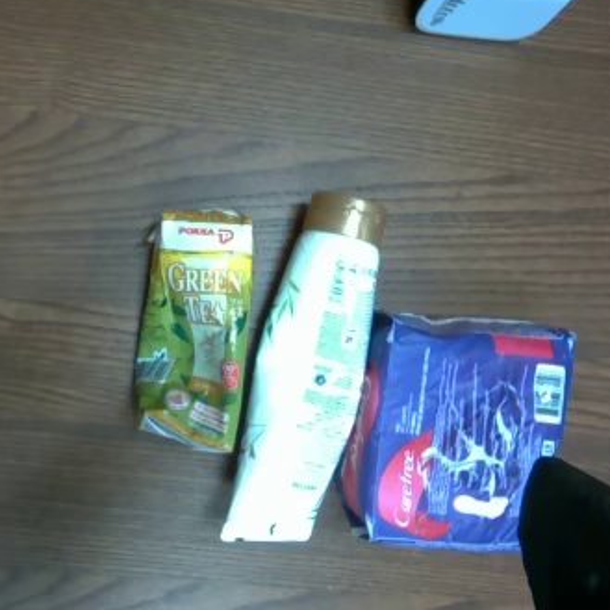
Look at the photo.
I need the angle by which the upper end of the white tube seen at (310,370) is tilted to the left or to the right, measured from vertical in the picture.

13 degrees to the right

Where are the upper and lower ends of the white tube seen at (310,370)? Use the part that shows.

(348,196) and (268,555)

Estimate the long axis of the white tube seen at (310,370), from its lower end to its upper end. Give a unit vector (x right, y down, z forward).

[0.22, -0.97, 0.07]

